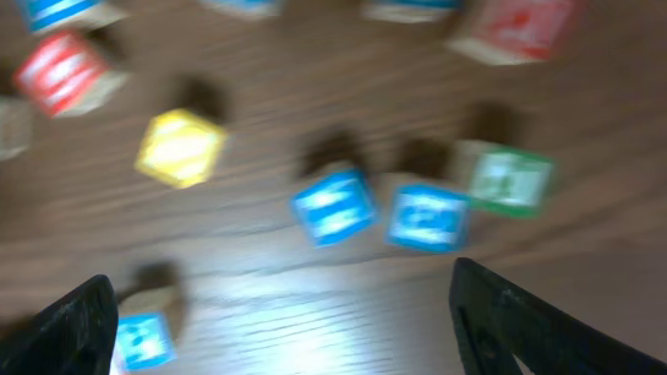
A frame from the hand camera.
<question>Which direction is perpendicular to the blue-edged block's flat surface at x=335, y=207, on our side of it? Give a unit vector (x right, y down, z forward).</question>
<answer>x=0.05, y=0.22, z=-0.97</answer>
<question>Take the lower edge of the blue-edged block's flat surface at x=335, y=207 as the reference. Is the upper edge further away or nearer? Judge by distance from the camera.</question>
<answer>Nearer</answer>
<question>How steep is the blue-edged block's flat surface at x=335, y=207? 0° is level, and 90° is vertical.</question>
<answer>1 degree</answer>
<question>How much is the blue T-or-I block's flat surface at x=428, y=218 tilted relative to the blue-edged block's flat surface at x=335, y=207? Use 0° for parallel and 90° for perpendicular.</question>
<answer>1 degree</answer>
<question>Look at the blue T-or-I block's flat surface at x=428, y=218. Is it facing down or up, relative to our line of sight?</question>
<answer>Down</answer>
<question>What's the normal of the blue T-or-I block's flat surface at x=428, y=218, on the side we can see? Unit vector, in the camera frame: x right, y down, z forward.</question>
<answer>x=0.06, y=0.21, z=-0.98</answer>
